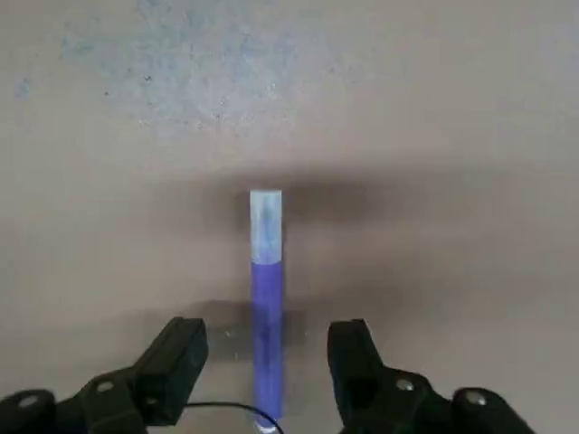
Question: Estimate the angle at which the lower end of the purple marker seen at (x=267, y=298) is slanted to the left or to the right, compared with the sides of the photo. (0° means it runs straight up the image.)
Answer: 1 degree right.

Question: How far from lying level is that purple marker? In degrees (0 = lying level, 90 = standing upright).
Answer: 2 degrees.

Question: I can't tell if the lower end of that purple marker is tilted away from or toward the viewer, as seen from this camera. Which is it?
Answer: Away.

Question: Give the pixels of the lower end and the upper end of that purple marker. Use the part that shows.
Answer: (x=269, y=420) and (x=266, y=190)

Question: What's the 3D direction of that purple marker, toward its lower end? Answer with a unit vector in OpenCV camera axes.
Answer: (0.00, 0.99, 0.16)

